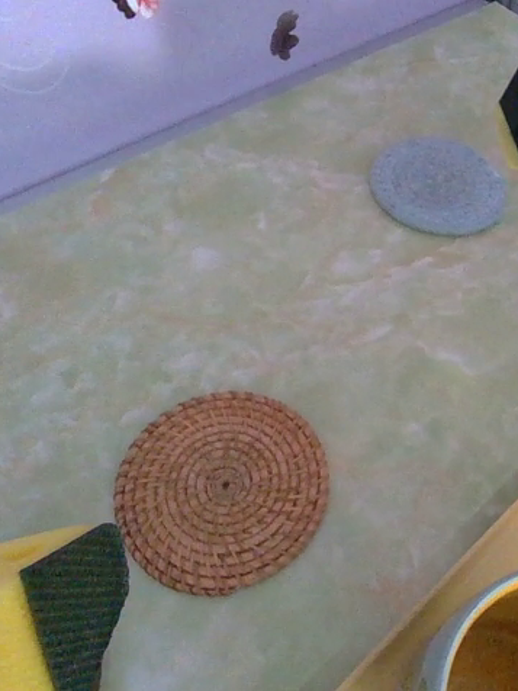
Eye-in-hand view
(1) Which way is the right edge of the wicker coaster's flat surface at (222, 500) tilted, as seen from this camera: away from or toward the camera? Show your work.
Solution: Normal (right, down, forward): (-0.08, -0.55, -0.83)
Result: toward
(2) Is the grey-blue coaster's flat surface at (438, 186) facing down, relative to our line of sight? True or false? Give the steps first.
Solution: Normal (right, down, forward): (-0.09, -0.54, -0.83)
Result: false
